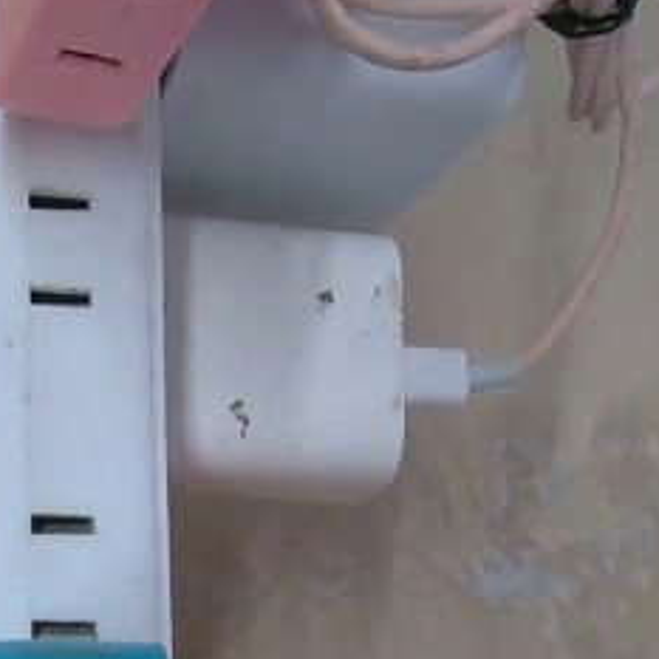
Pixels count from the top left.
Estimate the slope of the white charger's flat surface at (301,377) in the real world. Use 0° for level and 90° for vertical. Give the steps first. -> Normal (right, down, forward): (0.45, -0.26, -0.85)
Up: (0.49, -0.34, -0.80)
Result: 6°.
